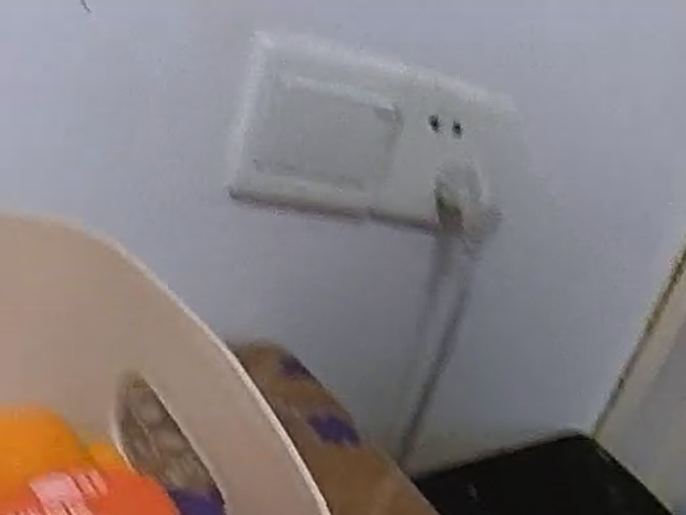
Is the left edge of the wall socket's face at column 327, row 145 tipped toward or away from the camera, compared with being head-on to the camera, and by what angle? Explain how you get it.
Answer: Normal (right, down, forward): [0.54, 0.44, -0.72]
Result: 35 degrees toward the camera
